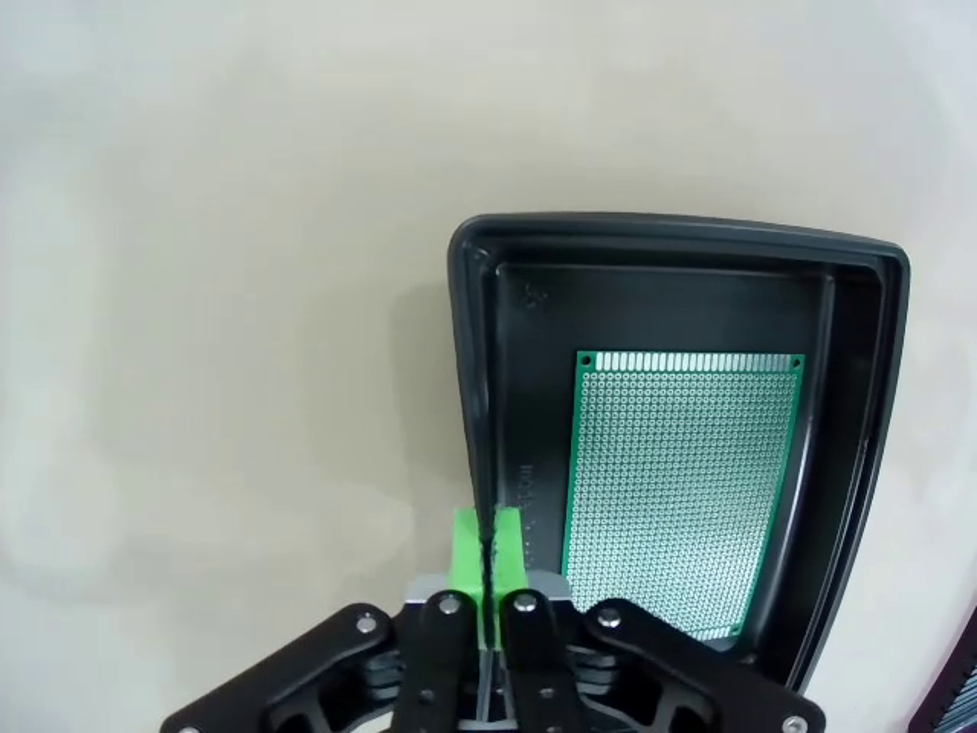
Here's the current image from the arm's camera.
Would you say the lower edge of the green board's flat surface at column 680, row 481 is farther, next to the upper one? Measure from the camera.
yes
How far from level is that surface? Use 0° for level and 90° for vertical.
1°
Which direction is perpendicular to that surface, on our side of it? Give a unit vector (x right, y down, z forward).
(0.03, 0.25, -0.97)
